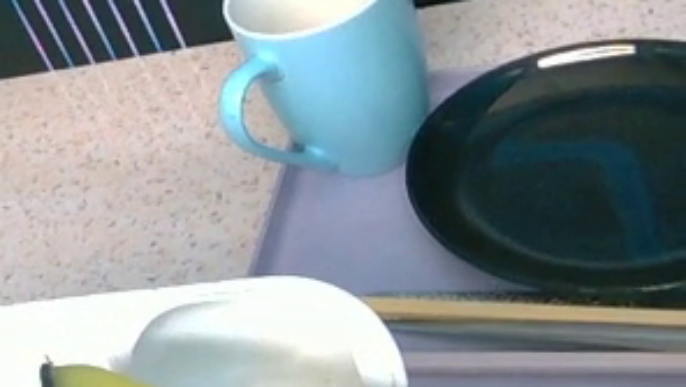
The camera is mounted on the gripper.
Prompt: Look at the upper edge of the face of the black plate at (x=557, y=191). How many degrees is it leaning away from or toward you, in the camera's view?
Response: 43° away from me

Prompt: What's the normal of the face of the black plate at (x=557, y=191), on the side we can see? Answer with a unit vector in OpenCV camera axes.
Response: (-0.22, -0.67, -0.71)

